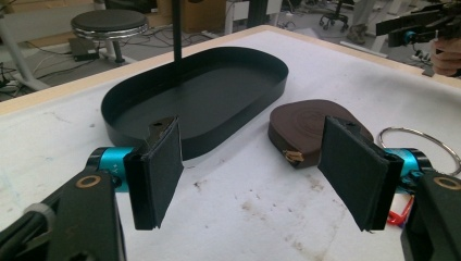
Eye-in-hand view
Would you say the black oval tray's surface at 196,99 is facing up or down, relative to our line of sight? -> Up
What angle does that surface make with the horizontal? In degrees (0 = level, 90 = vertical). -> 1°
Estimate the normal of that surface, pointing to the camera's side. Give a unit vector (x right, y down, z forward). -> [0.09, -0.77, -0.63]
